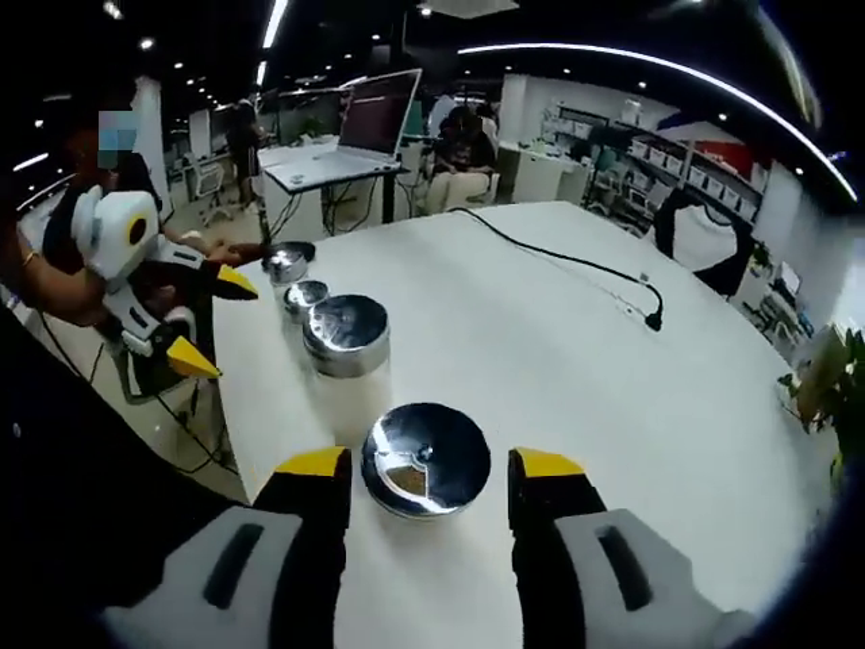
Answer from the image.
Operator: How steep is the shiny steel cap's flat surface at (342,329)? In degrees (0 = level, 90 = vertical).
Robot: 3°
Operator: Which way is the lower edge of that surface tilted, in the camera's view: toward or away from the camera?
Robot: toward the camera
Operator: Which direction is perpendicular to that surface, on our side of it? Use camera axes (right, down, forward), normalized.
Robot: x=0.10, y=-0.73, z=-0.68
